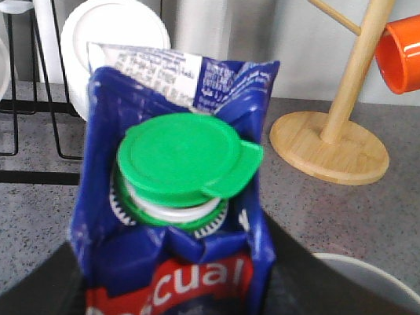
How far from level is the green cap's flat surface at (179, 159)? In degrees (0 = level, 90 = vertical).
13 deg
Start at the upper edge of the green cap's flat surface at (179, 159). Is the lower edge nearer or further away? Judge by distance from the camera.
Nearer
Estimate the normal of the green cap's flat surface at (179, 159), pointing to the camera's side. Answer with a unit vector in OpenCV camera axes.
(0.05, -0.66, -0.75)
